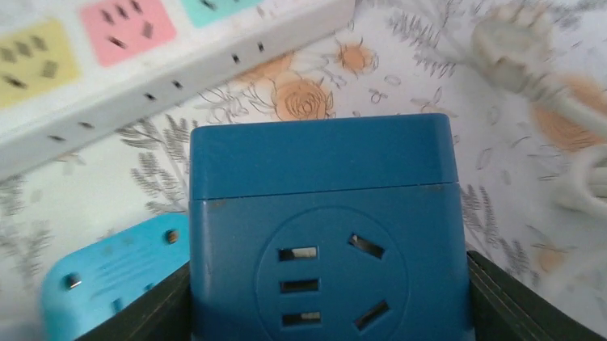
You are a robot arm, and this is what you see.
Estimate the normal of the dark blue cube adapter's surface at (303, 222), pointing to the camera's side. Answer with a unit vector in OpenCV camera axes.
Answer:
x=-0.02, y=-0.06, z=-1.00
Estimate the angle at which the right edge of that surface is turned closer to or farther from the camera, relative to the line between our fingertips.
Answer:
6 degrees farther from the camera
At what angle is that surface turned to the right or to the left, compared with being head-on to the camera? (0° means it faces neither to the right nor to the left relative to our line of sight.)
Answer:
1 degree to the left
